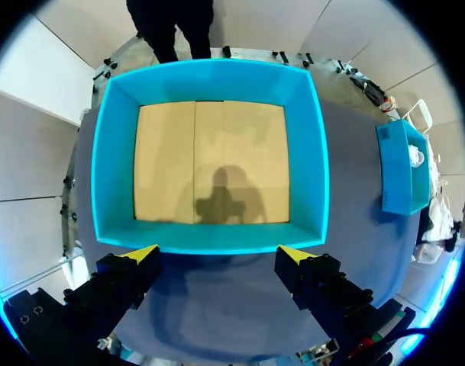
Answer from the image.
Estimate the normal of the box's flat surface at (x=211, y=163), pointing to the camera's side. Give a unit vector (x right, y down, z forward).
[0.09, -0.01, -1.00]
